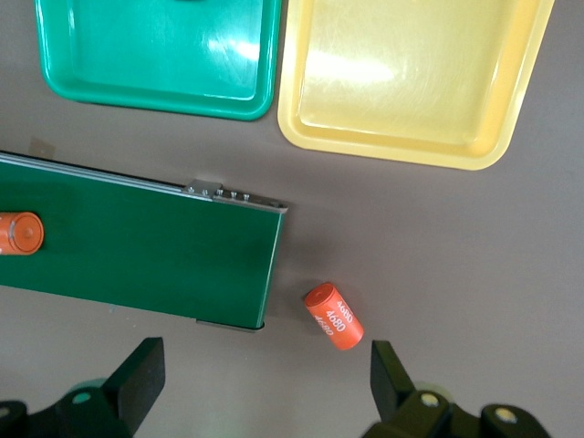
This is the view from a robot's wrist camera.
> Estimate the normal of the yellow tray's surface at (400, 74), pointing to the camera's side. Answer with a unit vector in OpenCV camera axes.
(-0.01, 0.31, -0.95)
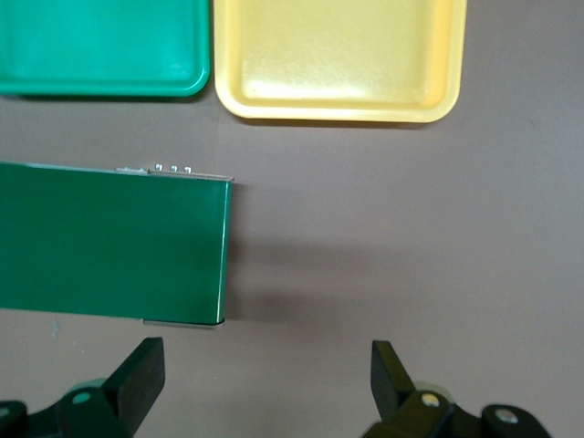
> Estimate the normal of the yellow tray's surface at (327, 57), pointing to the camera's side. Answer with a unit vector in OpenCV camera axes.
(0.02, 0.13, -0.99)
